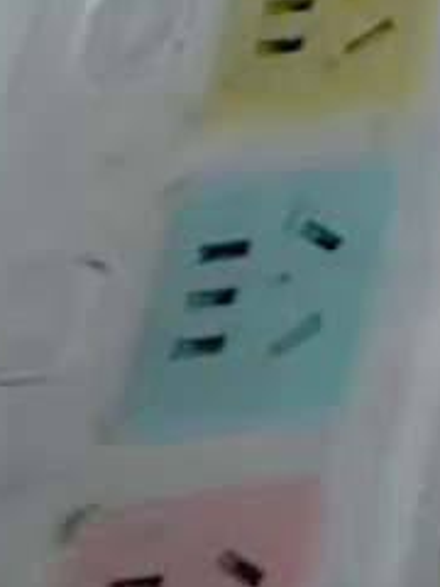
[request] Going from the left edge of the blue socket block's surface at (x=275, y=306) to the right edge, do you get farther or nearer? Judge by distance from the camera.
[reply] nearer
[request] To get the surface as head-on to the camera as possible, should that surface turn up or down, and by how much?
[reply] turn it down by 13°
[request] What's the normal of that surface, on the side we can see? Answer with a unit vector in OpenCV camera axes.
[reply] x=-0.58, y=-0.20, z=-0.79
